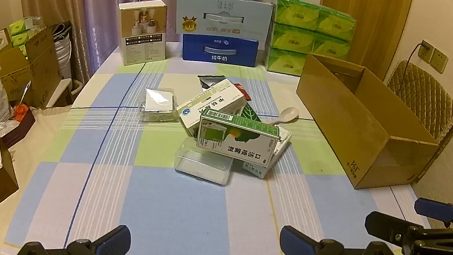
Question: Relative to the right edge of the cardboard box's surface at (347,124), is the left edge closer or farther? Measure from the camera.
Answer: Farther

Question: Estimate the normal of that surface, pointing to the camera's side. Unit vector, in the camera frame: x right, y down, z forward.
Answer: [-0.98, 0.01, -0.18]

